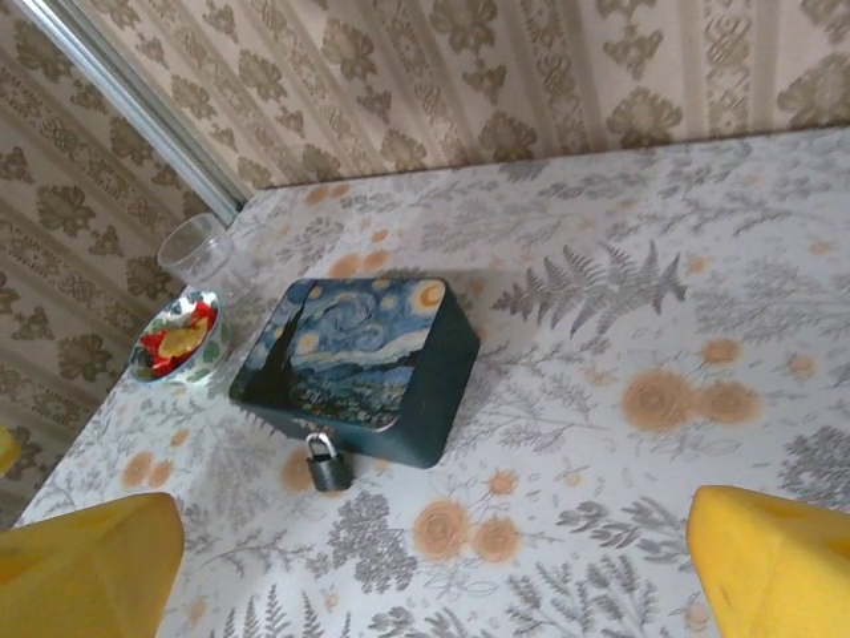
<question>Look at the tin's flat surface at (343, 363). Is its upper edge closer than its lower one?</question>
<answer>No.</answer>
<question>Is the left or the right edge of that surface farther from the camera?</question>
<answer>The left edge.</answer>
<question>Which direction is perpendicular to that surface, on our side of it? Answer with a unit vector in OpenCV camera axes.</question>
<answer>x=-0.42, y=-0.57, z=-0.70</answer>
